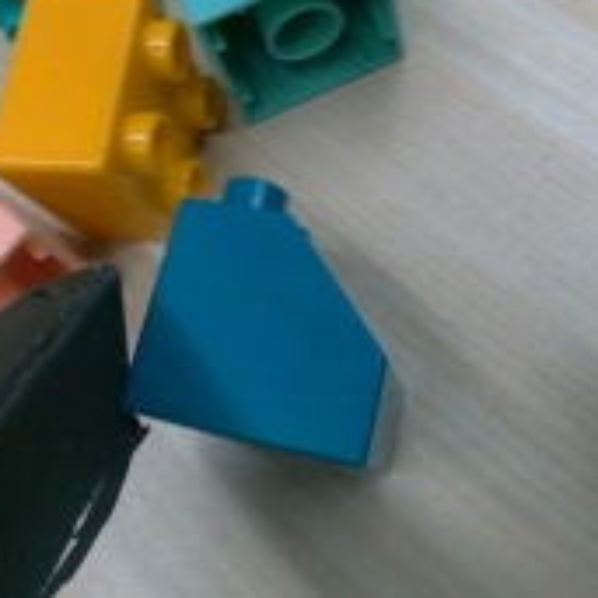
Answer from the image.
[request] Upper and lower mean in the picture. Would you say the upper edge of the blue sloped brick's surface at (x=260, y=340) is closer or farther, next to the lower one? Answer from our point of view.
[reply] farther
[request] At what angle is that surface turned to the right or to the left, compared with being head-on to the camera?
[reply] left by 10 deg
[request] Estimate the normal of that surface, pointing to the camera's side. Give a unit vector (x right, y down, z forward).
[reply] (-0.12, -0.25, -0.96)
